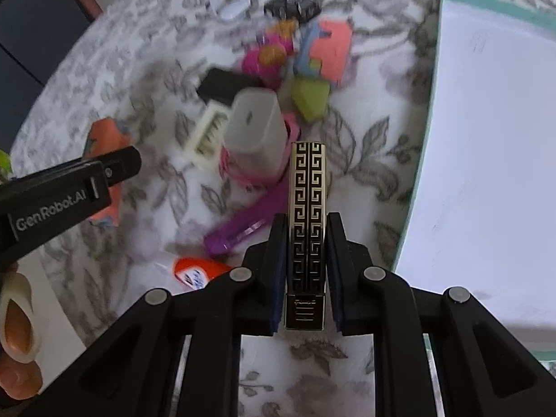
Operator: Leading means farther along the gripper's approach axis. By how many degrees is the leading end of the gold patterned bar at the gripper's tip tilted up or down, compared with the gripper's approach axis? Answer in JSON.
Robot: {"direction": "up", "degrees": 56}
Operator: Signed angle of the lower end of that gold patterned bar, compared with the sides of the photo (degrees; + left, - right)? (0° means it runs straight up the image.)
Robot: 1
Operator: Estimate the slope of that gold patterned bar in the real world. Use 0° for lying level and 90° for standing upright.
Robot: 7 degrees
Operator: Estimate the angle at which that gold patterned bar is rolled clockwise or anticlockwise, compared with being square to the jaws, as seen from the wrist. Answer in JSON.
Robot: {"direction": "clockwise", "degrees": 1}
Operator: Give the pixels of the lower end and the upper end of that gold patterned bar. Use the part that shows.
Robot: (304, 329) and (308, 141)
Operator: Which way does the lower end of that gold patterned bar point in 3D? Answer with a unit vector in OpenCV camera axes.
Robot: [-0.04, 0.99, -0.12]
